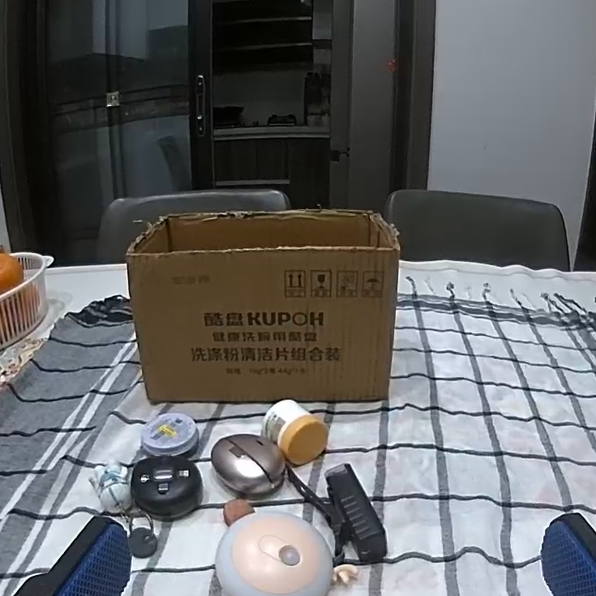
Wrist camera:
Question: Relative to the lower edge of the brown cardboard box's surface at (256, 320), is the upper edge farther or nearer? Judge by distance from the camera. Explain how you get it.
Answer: Normal (right, down, forward): x=-0.02, y=0.40, z=-0.92
Result: Nearer.

